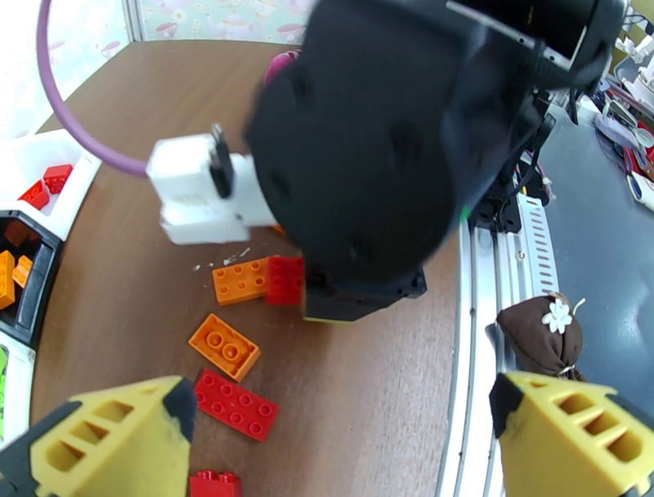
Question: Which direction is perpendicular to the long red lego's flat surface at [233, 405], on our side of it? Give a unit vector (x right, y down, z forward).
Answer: (0.11, -0.51, -0.85)

